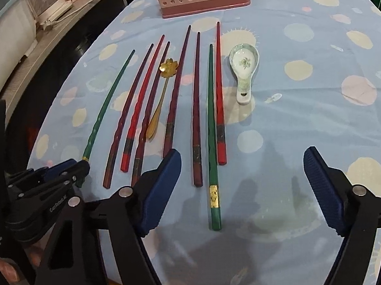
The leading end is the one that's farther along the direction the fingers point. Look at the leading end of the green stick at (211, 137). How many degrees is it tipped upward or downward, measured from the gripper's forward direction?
Up by 37 degrees.
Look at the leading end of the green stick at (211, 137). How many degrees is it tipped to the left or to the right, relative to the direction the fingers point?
Left by 8 degrees.
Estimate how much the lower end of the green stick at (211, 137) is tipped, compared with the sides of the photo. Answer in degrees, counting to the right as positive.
2
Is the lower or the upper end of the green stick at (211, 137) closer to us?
Lower.
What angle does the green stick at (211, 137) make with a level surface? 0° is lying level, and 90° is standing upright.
1 degree.
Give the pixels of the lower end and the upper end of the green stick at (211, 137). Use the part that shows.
(217, 230) and (211, 44)
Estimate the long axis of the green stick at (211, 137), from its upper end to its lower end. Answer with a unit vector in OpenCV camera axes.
[-0.03, 0.89, -0.45]
